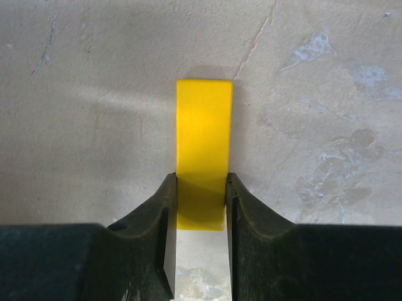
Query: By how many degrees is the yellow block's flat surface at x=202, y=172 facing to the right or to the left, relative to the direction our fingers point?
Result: 2° to the right
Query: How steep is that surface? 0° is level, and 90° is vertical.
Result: 3°
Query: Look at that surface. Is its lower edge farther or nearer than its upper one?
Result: Farther
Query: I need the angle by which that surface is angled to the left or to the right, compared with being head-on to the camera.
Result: 1° to the right
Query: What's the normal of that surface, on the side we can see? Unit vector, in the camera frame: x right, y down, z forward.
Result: x=0.01, y=0.25, z=-0.97
